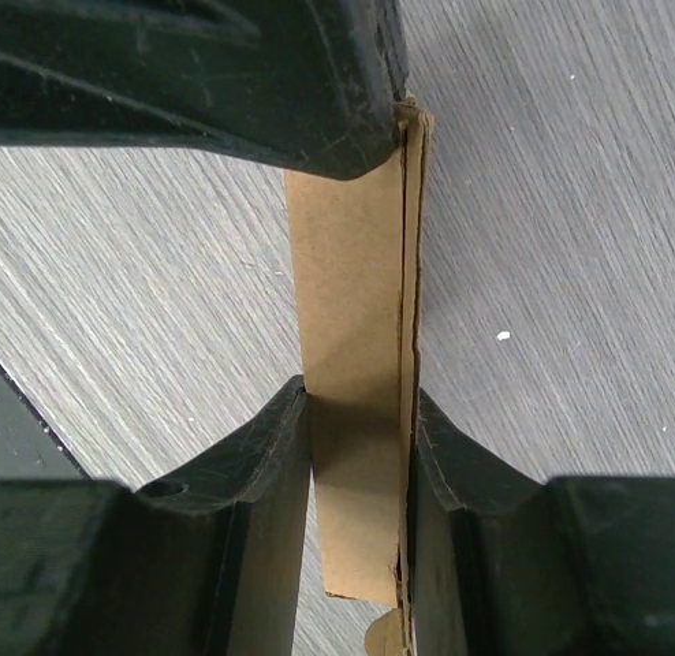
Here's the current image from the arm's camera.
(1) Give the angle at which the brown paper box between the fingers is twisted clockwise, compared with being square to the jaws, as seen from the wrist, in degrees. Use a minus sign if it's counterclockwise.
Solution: -1
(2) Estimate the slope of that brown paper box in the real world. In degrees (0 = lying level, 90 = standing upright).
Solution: 5°
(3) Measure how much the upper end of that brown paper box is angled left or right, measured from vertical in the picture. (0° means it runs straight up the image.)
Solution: 0°
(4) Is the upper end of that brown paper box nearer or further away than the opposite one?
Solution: nearer
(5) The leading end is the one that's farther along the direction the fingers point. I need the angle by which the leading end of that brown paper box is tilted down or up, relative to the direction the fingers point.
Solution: 63° up
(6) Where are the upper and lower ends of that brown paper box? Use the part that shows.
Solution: column 359, row 104 and column 363, row 606
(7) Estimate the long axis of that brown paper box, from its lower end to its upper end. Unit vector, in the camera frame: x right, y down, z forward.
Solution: (-0.02, -0.92, -0.39)
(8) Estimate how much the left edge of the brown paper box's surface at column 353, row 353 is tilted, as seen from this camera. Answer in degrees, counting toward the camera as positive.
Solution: -15
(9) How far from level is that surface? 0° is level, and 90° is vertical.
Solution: 11°
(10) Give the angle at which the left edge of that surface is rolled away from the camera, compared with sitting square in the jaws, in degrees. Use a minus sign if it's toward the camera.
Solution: 12
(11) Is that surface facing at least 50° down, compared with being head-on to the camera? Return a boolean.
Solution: false
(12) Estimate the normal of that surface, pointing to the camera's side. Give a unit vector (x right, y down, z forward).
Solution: (-0.26, 0.38, -0.89)
